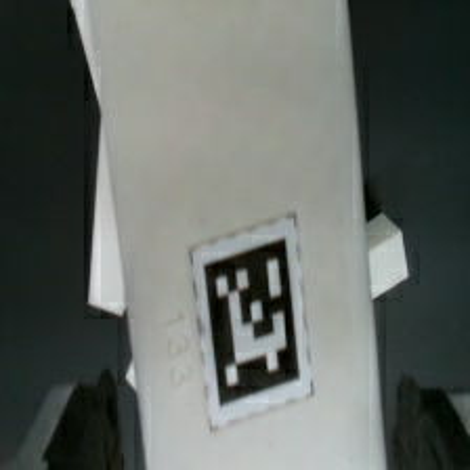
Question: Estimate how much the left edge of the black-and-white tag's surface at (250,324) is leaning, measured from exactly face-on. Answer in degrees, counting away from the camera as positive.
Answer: -5

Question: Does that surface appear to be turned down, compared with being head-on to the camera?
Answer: yes

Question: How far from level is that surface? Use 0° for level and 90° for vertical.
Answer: 10 deg

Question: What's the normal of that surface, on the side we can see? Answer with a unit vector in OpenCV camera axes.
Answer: [0.03, 0.09, -1.00]

